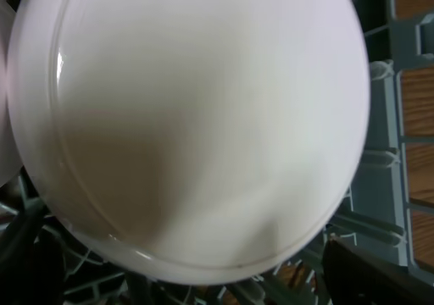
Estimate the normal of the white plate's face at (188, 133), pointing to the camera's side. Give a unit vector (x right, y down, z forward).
x=0.41, y=0.08, z=-0.91
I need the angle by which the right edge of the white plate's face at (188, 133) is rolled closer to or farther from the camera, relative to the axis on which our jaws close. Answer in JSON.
{"direction": "farther", "degrees": 20}
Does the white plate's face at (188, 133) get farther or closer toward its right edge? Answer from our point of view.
farther
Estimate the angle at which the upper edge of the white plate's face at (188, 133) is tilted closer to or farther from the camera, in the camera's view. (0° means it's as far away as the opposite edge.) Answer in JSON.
{"direction": "closer", "degrees": 1}
